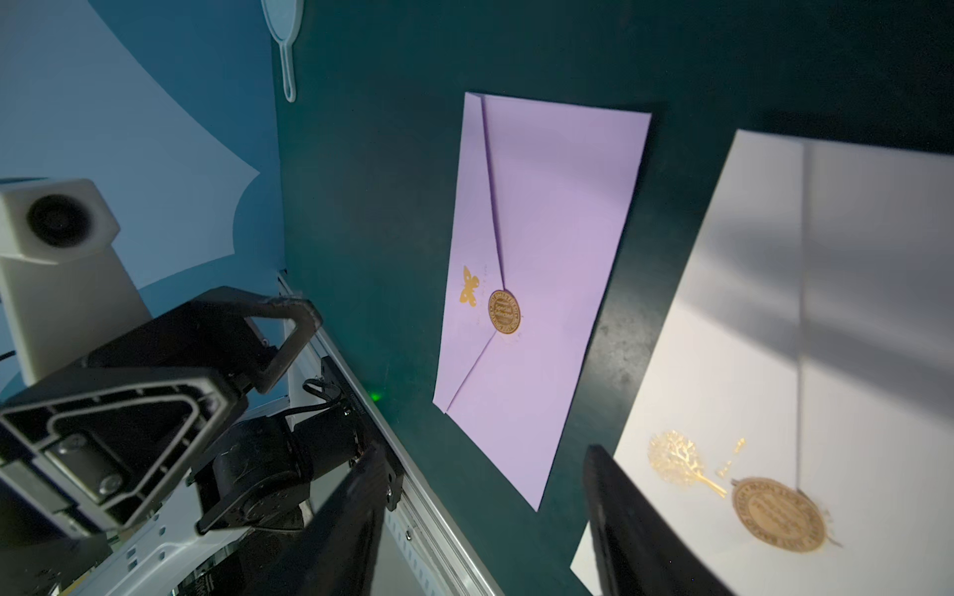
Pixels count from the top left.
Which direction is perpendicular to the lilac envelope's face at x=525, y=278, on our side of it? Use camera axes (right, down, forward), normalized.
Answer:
x=-0.72, y=0.23, z=-0.66
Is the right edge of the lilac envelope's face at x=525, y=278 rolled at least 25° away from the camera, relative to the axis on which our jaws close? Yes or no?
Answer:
no
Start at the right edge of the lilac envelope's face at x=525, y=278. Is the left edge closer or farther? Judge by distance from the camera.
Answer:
farther
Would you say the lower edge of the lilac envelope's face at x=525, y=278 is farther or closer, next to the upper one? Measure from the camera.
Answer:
farther
